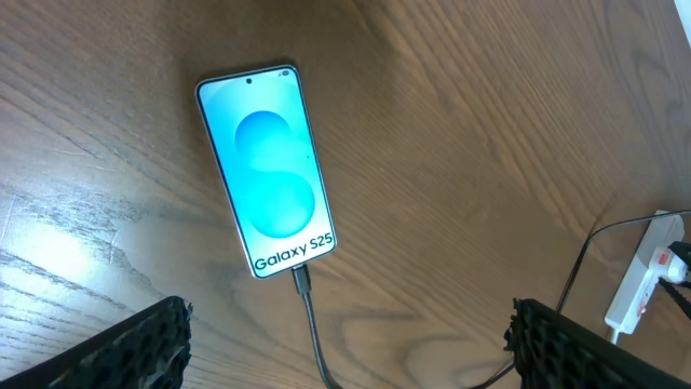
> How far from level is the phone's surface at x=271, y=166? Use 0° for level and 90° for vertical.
1°
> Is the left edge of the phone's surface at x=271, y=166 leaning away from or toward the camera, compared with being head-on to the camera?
toward
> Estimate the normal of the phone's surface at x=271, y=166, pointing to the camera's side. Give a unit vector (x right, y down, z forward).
[0.44, 0.20, -0.88]
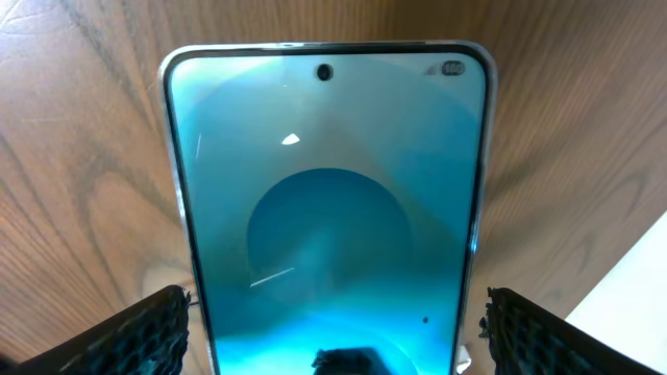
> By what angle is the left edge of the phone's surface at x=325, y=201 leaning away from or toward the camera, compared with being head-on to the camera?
away by 4°
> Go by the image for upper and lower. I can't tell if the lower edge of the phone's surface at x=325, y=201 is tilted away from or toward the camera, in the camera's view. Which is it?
away
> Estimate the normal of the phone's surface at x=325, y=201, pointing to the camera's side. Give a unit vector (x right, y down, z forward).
[-0.04, 0.33, -0.94]
